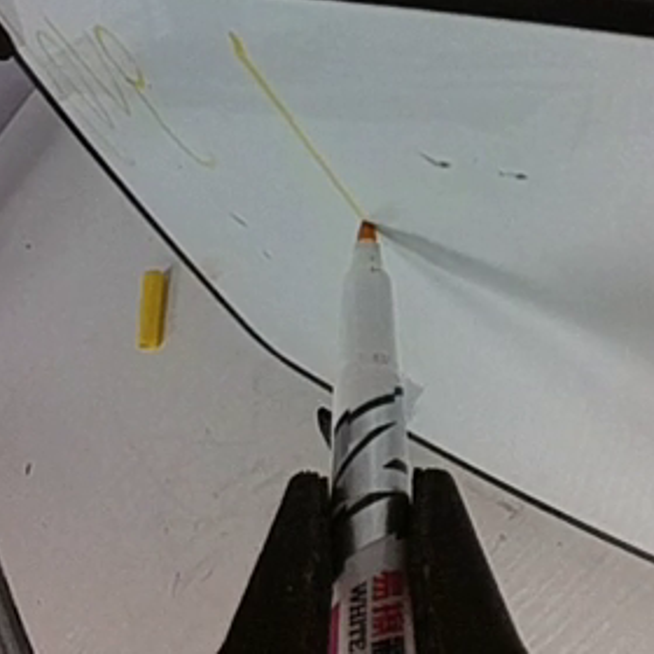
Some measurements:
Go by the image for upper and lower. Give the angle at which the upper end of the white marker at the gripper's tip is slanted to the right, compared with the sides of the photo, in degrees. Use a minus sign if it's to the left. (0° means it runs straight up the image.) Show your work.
Ends: upper (367, 223); lower (371, 653)
Result: -1

